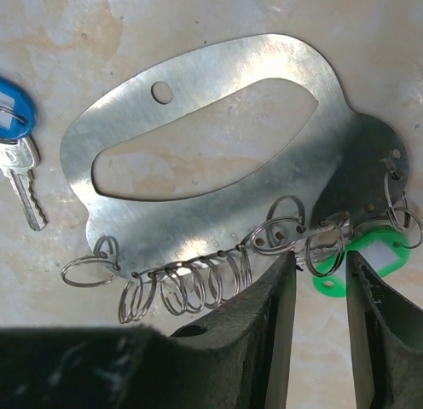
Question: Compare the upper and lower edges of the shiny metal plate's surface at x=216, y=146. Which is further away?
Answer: Lower

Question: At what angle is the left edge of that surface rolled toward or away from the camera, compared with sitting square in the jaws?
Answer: 5 deg away

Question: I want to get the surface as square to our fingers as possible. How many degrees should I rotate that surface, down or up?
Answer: Turn it 20 deg down

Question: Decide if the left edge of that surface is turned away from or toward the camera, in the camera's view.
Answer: Away

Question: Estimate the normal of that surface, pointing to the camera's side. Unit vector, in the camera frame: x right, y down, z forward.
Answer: (-0.35, 0.49, -0.80)

